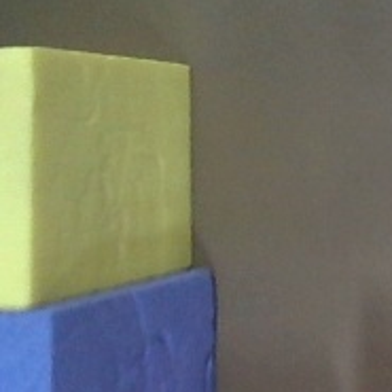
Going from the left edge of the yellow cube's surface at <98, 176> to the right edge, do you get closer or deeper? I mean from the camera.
deeper
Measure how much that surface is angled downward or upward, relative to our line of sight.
up by 4 degrees
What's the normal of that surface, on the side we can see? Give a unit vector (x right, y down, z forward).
x=0.84, y=-0.04, z=-0.54
